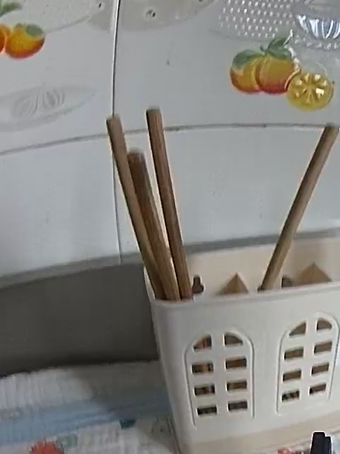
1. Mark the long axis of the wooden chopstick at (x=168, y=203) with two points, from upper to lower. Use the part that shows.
(x=153, y=108) and (x=188, y=299)
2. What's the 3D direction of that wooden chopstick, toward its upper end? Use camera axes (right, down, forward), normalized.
x=-0.20, y=-0.87, z=-0.44
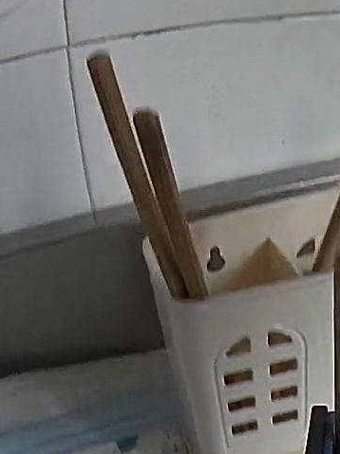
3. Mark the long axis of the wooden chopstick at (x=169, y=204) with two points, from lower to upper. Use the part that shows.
(x=199, y=299) and (x=143, y=107)
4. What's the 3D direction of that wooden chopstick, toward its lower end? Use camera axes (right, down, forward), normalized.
x=0.19, y=0.58, z=0.79
